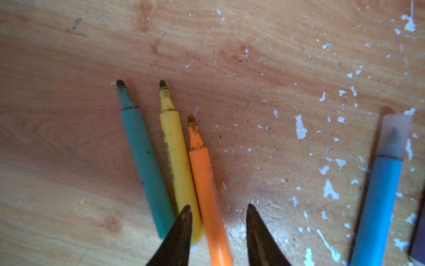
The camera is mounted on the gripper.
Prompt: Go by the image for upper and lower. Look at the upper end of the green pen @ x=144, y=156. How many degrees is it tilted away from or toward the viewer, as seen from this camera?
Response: 3 degrees away

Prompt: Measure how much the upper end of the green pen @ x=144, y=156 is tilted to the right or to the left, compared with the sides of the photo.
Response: 18 degrees left

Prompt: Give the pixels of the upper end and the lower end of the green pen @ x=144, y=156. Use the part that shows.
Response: x=120, y=79 and x=169, y=234

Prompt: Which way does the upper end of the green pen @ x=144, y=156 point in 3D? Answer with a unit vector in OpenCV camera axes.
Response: (-0.35, -0.94, 0.03)

